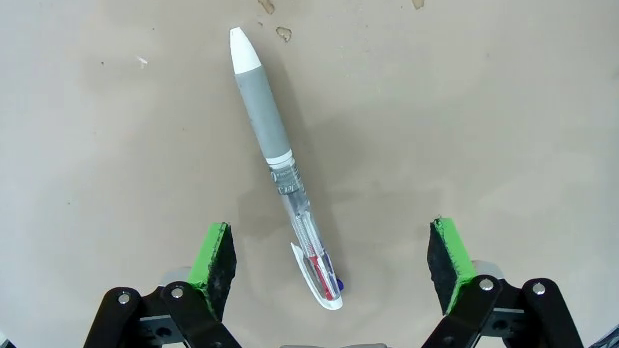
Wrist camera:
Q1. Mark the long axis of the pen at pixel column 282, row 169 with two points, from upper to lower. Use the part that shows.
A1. column 237, row 27 and column 332, row 310

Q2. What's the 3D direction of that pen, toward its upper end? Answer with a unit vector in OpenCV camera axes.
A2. [-0.26, -0.85, -0.46]

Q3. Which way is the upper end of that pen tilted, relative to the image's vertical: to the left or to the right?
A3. Left

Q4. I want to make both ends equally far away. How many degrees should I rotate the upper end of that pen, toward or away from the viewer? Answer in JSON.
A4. {"turn": "away", "degrees": 30}

